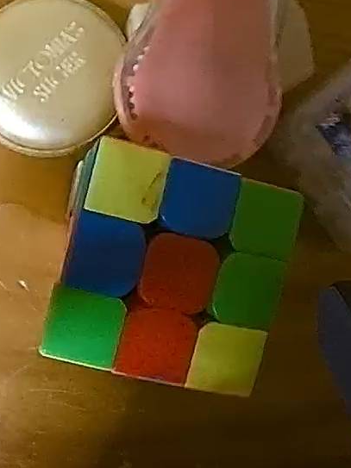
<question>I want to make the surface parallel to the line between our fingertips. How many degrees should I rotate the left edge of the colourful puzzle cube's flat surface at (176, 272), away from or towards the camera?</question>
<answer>Turn it away from the camera by 8°.</answer>
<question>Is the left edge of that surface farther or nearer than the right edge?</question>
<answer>Nearer.</answer>
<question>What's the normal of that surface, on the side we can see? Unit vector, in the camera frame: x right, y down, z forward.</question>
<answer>[0.21, 0.03, -0.98]</answer>
